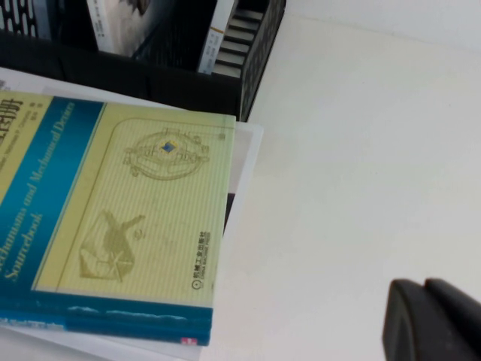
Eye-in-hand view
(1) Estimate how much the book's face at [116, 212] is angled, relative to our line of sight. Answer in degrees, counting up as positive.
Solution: 34
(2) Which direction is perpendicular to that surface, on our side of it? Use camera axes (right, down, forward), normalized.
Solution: (0.08, -0.62, -0.78)
